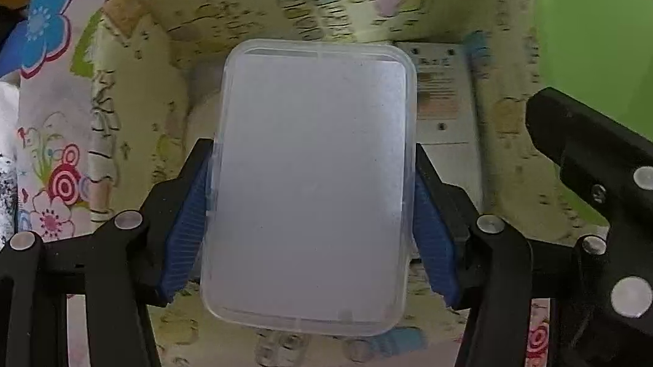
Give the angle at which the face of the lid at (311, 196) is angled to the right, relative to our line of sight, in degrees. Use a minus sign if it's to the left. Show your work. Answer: Normal (right, down, forward): [-0.02, -0.01, -1.00]
Result: -3
